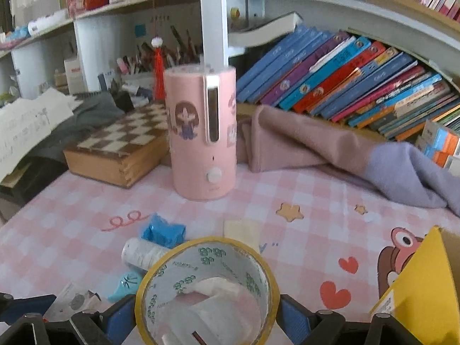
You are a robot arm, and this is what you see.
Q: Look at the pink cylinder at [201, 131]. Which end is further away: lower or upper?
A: Lower
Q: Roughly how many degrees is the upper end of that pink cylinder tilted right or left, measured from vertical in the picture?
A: Left by 2°
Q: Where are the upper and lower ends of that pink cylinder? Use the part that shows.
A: [199, 64] and [204, 200]
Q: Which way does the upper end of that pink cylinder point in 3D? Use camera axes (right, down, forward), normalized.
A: [0.03, -0.85, -0.52]
